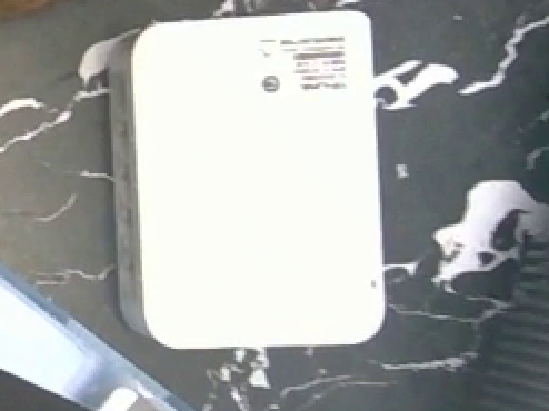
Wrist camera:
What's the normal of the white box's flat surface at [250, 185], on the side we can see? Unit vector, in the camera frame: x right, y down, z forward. [0.42, 0.03, -0.91]
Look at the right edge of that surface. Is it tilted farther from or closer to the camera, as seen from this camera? Farther
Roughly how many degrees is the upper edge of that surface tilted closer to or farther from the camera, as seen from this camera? 1° closer
